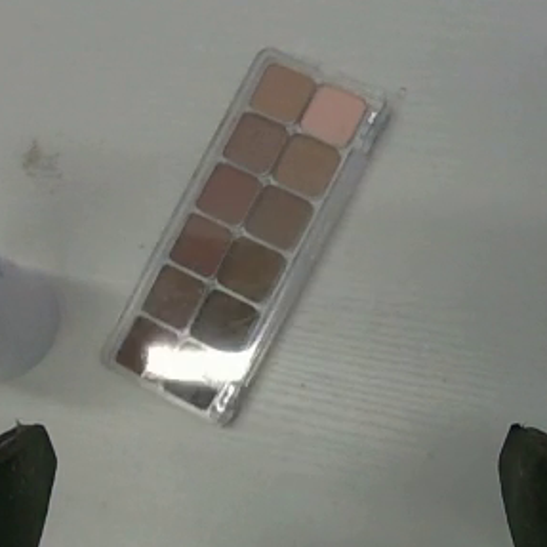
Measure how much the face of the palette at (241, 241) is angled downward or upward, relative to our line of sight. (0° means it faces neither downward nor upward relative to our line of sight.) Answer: up by 15 deg
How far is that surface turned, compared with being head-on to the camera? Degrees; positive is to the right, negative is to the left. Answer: -13
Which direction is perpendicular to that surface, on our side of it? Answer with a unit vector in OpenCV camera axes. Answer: (-0.17, -0.21, -0.96)
